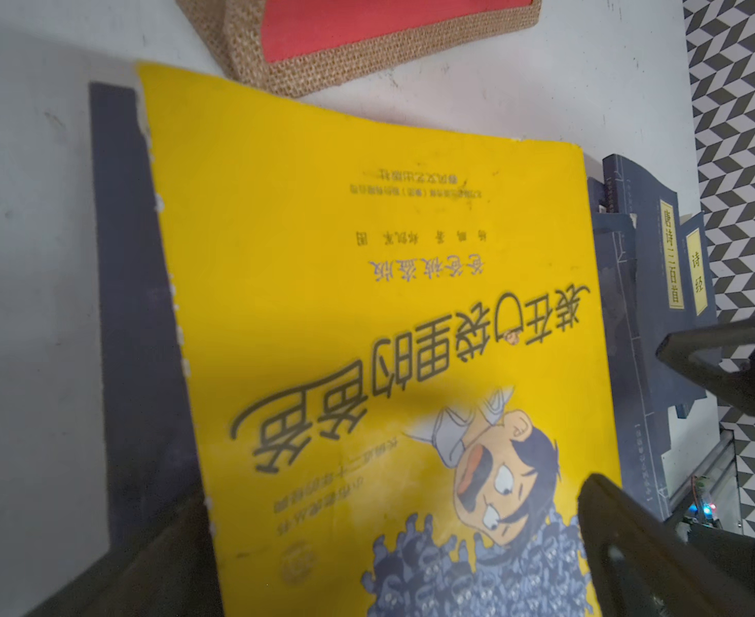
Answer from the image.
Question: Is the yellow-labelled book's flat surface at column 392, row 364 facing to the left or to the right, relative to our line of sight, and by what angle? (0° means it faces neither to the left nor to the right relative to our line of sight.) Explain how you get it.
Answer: Normal (right, down, forward): [0.49, -0.09, -0.87]
Result: Right by 32 degrees

